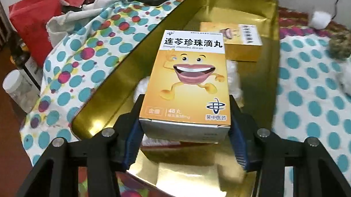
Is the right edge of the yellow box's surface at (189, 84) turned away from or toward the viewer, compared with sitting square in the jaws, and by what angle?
Away from the viewer by 1°

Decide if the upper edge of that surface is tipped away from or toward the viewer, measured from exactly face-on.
Away from the viewer

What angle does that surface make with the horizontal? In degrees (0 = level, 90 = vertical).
4°

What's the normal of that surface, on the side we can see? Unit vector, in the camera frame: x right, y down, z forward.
x=-0.01, y=-0.52, z=-0.85

